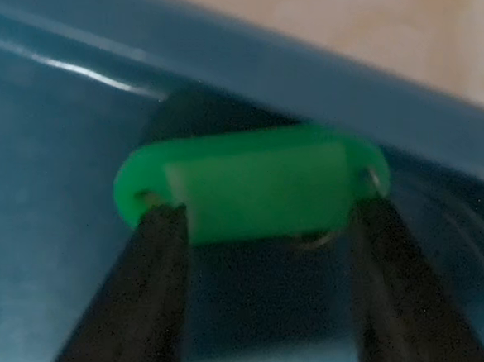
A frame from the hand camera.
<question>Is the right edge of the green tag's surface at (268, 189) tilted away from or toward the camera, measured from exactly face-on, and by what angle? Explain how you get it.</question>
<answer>Normal (right, down, forward): x=-0.10, y=0.47, z=-0.88
Result: 4 deg toward.</answer>
